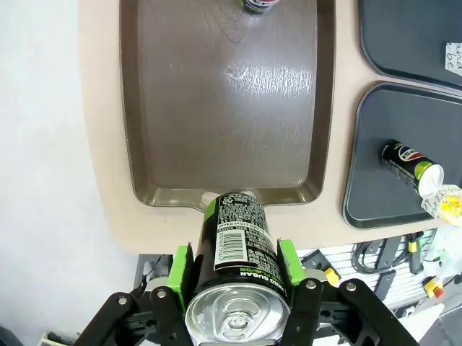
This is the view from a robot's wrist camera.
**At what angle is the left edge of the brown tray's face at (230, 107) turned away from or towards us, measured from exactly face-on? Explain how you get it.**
Normal (right, down, forward): x=0.03, y=0.39, z=-0.92
Result: 1 degree towards

